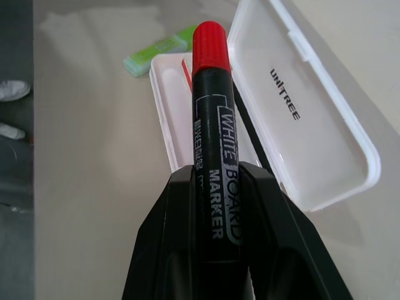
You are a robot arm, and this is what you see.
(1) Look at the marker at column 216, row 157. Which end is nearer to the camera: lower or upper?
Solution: the lower end
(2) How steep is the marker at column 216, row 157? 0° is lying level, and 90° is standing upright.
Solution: 2 deg
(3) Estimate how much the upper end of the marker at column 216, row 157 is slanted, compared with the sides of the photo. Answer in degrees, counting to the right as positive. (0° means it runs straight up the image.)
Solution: -3
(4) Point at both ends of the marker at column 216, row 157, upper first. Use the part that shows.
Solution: column 210, row 21 and column 222, row 299
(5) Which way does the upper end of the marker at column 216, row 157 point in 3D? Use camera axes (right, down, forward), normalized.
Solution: x=-0.01, y=-0.89, z=0.45
